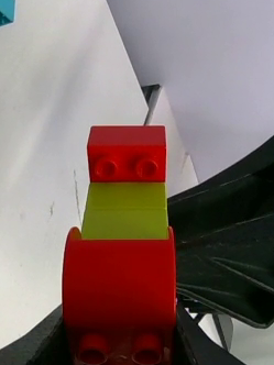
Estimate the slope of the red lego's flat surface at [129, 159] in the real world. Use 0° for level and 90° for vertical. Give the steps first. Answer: Normal (right, down, forward): [-0.07, 0.35, -0.93]
Up: [0.91, -0.09, -0.39]
Result: 74°
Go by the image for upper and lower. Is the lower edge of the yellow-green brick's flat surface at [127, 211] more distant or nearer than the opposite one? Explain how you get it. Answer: Normal (right, down, forward): [-0.02, -0.84, -0.54]
Result: Nearer
